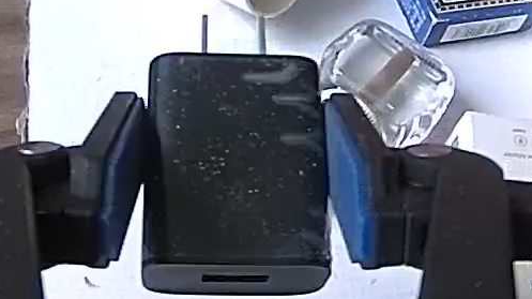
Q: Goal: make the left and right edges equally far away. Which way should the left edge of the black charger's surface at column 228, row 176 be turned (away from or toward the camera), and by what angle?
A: 0 deg
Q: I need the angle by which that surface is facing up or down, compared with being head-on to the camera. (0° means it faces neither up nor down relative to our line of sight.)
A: 23 deg up
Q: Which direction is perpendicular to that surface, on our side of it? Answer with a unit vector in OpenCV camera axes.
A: (0.04, -0.41, -0.91)
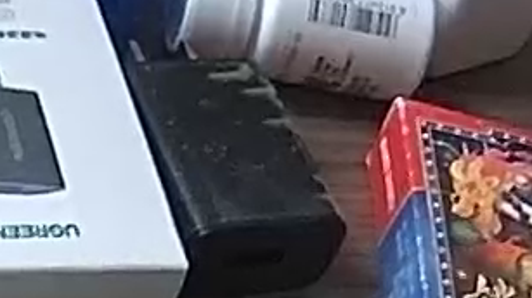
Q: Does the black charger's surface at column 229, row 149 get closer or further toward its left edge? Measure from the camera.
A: closer
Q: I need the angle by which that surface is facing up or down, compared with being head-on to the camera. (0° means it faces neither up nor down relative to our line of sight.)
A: 46 deg up
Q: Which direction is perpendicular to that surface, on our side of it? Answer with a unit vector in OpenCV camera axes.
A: (0.31, -0.69, -0.66)
